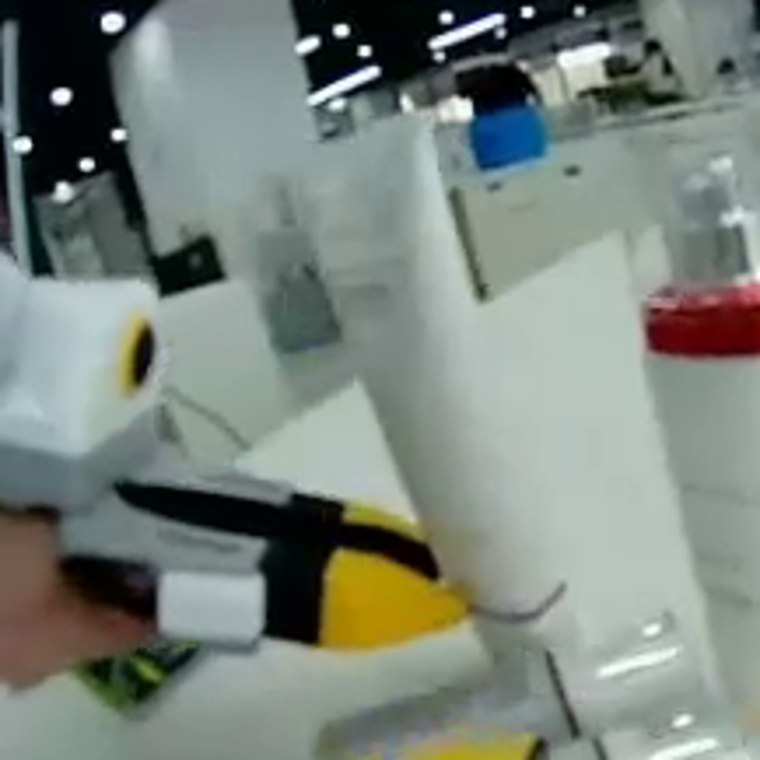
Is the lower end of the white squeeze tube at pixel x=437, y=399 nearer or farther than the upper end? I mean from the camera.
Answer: farther
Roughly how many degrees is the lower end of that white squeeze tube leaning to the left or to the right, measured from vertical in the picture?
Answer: 19° to the right
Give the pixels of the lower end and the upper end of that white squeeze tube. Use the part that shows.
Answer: x=540, y=661 and x=353, y=131
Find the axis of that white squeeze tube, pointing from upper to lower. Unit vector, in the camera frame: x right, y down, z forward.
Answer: x=0.34, y=0.91, z=0.23
